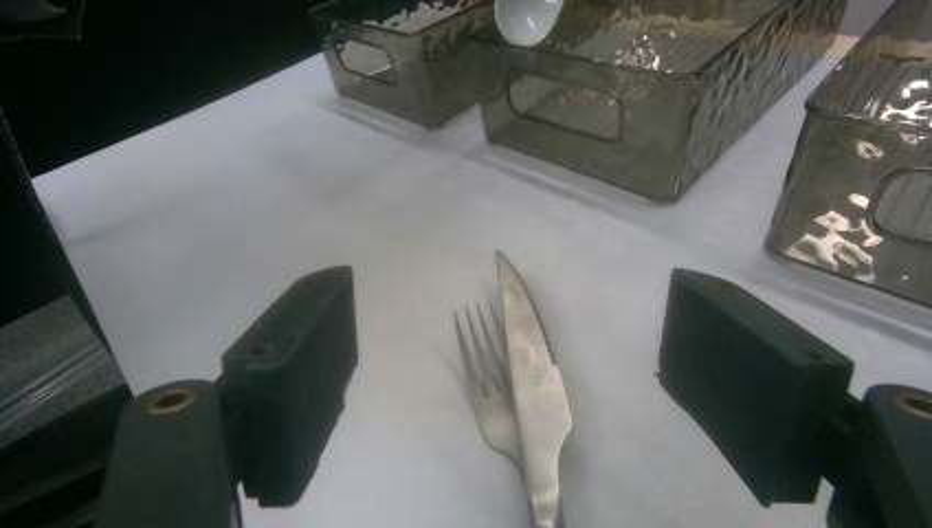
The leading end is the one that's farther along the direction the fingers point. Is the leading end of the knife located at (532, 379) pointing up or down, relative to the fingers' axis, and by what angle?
25° up.
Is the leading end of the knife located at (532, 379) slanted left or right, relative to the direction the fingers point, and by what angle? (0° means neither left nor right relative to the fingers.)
3° left.
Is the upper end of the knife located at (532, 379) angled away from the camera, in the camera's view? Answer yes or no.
Yes.
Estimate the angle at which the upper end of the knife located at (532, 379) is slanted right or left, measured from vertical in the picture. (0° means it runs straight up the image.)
10° left.
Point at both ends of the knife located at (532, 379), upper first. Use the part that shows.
(509, 250) and (559, 526)
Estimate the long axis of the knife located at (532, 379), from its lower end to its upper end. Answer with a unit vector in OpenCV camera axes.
[-0.05, -0.68, 0.73]
